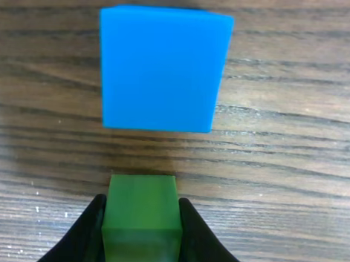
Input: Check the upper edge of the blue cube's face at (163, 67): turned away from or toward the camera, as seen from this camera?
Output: Toward
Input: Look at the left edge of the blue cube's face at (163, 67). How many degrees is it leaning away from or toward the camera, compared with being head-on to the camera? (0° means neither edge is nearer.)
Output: 2° toward
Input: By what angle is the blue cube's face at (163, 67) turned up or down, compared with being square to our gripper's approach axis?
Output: 0°
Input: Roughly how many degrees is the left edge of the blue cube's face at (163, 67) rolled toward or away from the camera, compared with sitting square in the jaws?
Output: 2° away
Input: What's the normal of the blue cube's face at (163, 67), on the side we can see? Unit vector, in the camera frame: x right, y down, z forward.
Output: (0.07, 0.45, -0.89)
